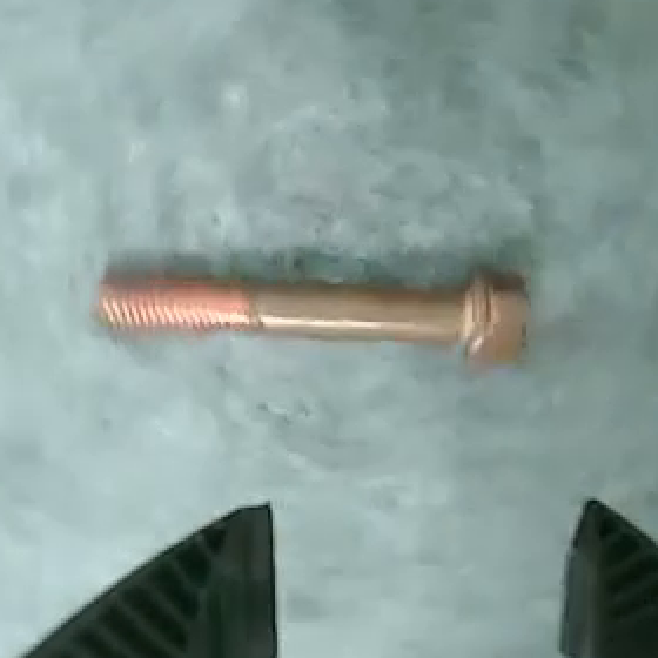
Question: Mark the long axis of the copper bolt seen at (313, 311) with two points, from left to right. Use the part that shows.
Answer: (98, 299) and (526, 323)

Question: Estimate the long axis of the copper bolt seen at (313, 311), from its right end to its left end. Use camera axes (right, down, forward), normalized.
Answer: (-1.00, -0.05, -0.03)

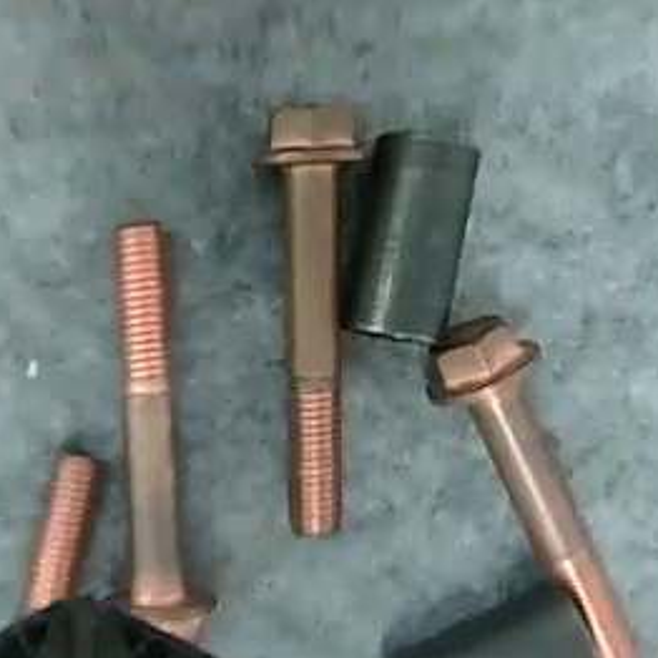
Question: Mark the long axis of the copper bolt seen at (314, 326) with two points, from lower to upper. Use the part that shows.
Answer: (315, 536) and (313, 107)

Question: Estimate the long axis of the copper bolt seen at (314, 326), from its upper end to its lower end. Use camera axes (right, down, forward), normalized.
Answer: (0.01, 0.99, 0.12)

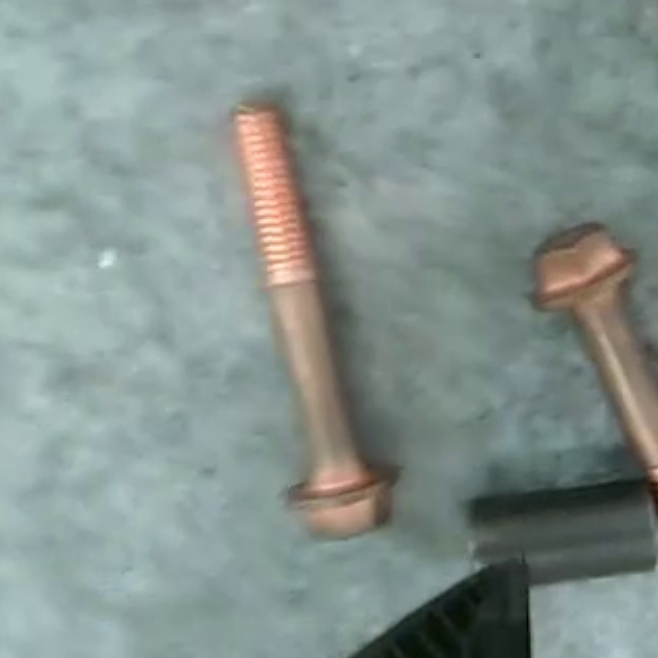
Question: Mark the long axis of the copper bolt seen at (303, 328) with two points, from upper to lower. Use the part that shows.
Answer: (253, 104) and (349, 535)

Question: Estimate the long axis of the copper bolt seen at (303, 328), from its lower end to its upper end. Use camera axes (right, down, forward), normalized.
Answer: (-0.19, -0.98, -0.09)

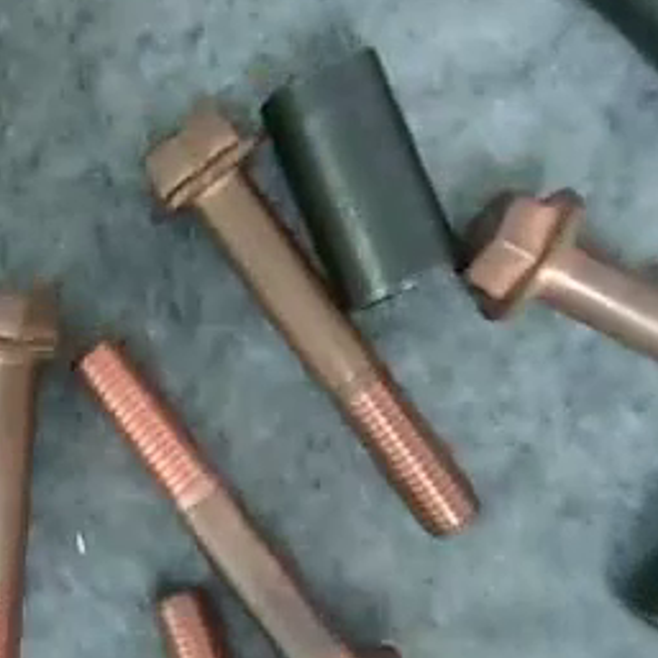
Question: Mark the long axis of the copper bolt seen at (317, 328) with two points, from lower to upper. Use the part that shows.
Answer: (463, 528) and (173, 128)

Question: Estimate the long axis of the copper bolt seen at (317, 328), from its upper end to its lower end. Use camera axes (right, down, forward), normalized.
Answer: (0.58, 0.81, 0.14)

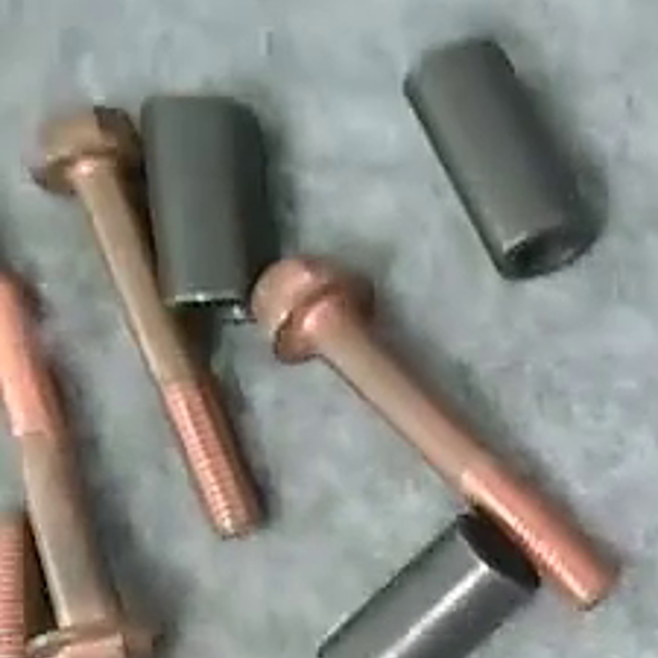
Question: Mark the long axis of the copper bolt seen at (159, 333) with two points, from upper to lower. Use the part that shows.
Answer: (67, 113) and (246, 534)

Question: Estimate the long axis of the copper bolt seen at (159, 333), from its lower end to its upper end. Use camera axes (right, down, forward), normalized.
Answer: (-0.32, -0.91, 0.25)

